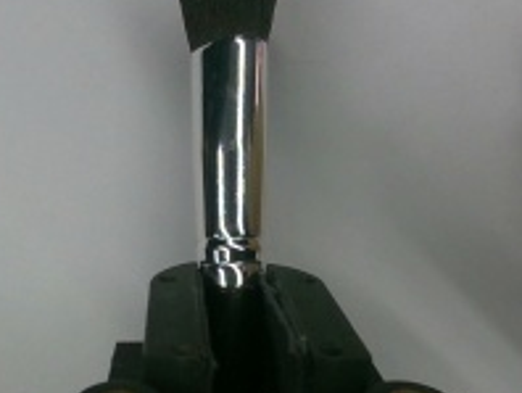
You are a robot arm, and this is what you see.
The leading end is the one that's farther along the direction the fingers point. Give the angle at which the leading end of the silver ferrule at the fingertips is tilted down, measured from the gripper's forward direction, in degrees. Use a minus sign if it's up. -73
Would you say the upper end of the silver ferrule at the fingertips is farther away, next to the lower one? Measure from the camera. yes
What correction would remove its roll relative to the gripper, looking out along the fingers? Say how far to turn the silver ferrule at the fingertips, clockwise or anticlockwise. turn it clockwise by 1 degree
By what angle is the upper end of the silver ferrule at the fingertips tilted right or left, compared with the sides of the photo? left by 1 degree
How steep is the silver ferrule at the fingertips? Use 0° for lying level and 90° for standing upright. 6 degrees
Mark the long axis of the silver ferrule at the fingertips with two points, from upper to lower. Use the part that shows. (x=228, y=38) and (x=232, y=286)
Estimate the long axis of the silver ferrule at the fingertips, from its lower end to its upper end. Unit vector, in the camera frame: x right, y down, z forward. x=-0.02, y=-0.99, z=0.12
